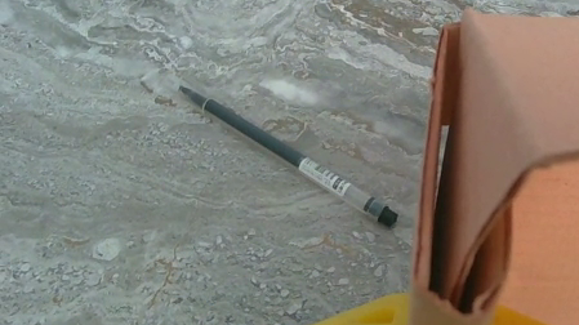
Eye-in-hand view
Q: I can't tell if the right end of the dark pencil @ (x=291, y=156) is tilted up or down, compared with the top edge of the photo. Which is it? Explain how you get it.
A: Ends: right (x=395, y=221); left (x=180, y=86)
Result: Down.
